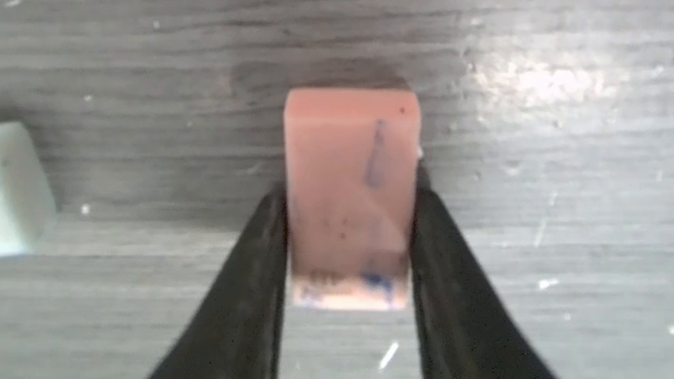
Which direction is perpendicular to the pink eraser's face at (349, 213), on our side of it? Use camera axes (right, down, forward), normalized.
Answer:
(-0.02, 0.64, -0.77)
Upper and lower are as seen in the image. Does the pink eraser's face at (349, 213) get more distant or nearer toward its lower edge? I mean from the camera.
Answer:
more distant
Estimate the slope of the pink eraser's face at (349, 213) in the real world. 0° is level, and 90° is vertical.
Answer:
4°
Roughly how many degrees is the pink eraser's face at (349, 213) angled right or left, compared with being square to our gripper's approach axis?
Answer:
left by 1°
